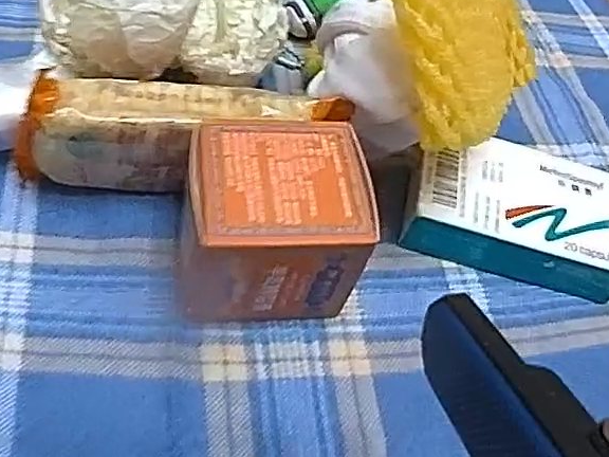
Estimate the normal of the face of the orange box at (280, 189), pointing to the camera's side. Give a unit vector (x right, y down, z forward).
(0.21, -0.54, -0.81)

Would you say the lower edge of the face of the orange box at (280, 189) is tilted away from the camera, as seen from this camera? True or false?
false

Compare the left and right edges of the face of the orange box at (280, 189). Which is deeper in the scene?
the right edge

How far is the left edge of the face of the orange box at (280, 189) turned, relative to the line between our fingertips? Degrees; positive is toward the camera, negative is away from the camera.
1

